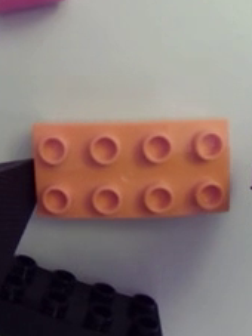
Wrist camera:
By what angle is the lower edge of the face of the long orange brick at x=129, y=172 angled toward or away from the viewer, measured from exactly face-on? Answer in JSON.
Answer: {"direction": "away", "degrees": 9}
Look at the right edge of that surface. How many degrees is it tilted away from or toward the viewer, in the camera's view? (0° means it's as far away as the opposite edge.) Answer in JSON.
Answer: {"direction": "toward", "degrees": 1}
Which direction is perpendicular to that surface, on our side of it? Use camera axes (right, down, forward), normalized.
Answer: x=-0.03, y=0.15, z=-0.99
